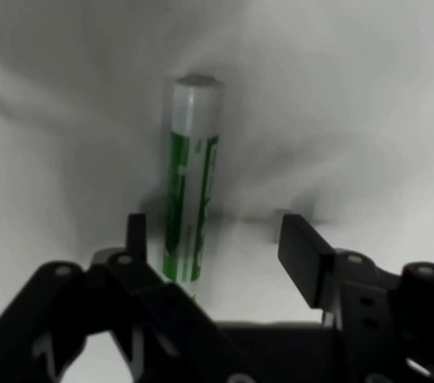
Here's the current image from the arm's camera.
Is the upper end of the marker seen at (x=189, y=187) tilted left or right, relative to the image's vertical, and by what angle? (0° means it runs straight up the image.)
right by 5°
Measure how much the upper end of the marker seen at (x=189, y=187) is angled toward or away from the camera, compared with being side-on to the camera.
toward by 27°
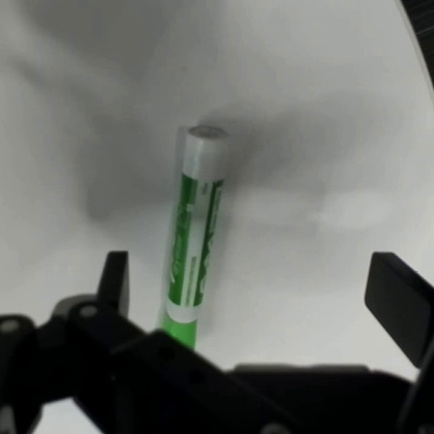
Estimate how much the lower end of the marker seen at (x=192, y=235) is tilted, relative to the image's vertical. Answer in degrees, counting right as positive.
-9
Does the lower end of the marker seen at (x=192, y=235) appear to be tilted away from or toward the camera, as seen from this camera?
away
